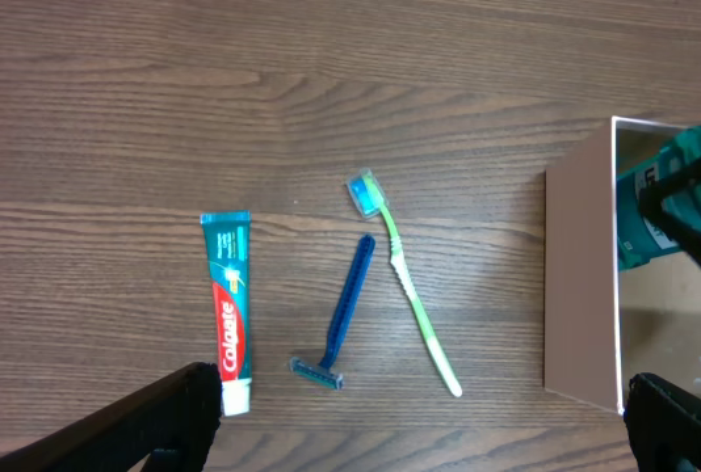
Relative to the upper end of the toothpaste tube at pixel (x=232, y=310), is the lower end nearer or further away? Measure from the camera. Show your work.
Ends: lower (x=240, y=413); upper (x=225, y=212)
Axis, upper to lower (right, down, forward): (0.14, 0.94, -0.30)
Result: nearer

